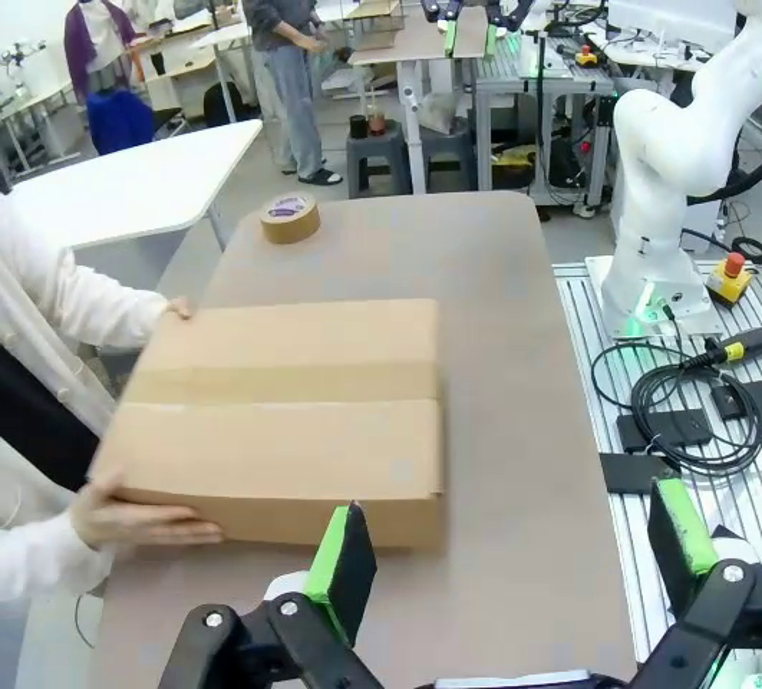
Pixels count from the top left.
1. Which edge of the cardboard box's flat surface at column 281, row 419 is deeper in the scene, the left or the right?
left
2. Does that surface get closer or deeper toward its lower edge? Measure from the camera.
closer
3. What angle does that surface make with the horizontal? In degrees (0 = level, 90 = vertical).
0°
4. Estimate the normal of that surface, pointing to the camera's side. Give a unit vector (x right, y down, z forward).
x=-0.14, y=-0.69, z=-0.71
